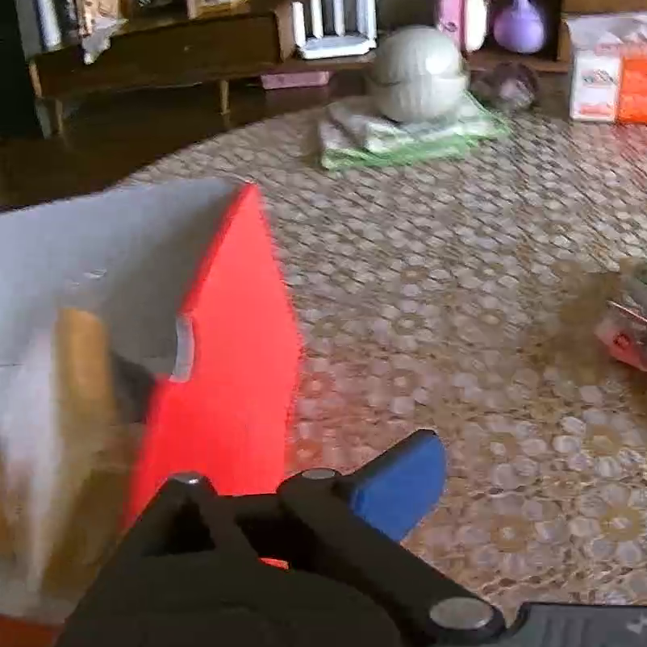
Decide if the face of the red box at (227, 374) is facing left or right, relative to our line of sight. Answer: Right.
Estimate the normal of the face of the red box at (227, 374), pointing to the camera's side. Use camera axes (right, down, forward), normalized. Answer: [0.96, -0.08, -0.27]
